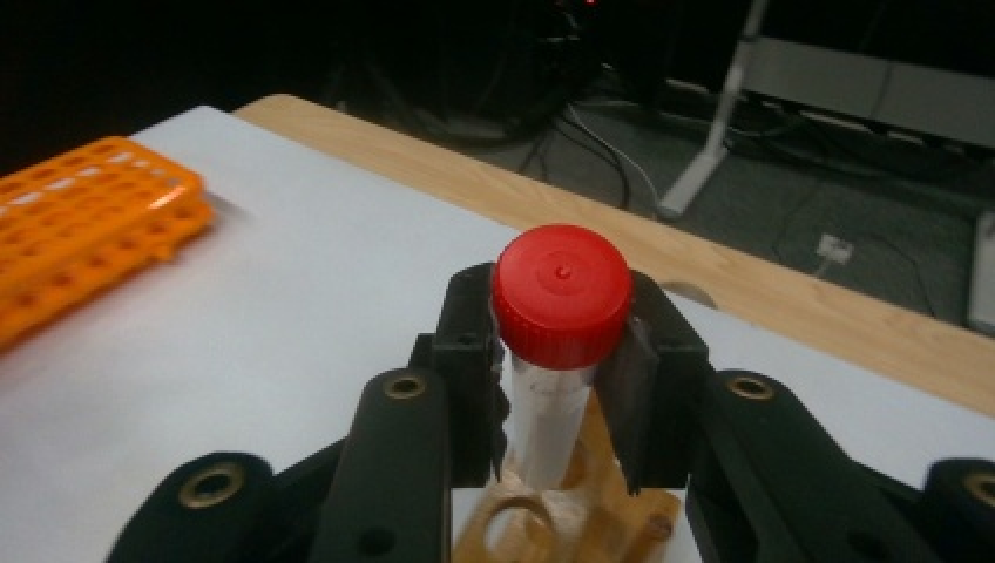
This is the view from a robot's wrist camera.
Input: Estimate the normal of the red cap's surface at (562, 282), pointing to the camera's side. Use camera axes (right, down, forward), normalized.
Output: x=-0.06, y=-0.50, z=-0.86
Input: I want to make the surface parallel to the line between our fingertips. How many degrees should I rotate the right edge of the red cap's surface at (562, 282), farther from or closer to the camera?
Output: Turn it 4 deg farther from the camera
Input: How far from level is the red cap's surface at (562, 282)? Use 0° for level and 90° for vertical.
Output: 16 deg
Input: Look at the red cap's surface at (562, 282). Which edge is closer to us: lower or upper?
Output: The lower edge
